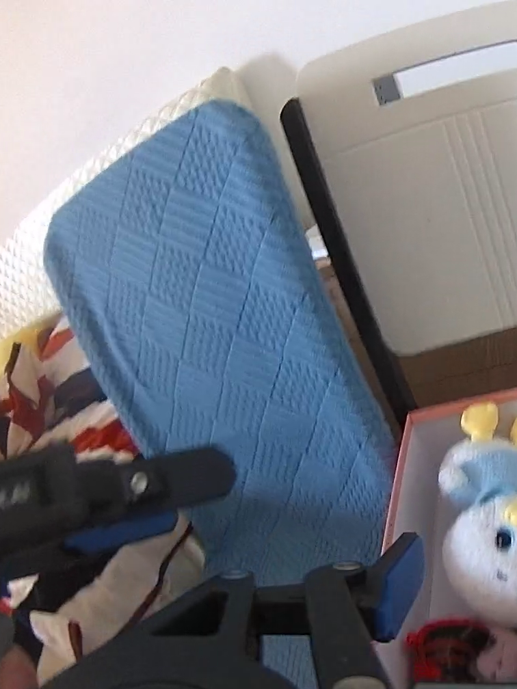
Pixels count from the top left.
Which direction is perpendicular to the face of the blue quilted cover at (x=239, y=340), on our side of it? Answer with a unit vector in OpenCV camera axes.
[-0.47, 0.47, -0.74]

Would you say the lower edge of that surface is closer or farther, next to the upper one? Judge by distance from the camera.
Farther.

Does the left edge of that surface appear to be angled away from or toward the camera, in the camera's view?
Away from the camera.

